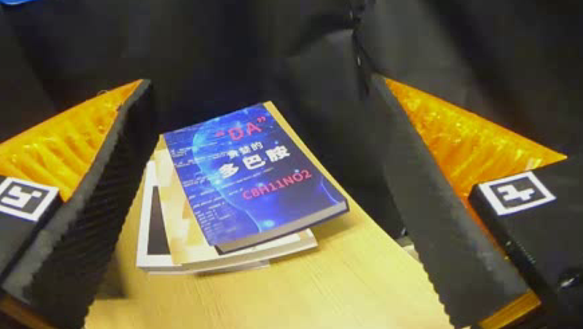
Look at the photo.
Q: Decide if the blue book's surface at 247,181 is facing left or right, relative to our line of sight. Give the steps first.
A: Normal (right, down, forward): x=-0.25, y=-0.59, z=-0.76
Result: left
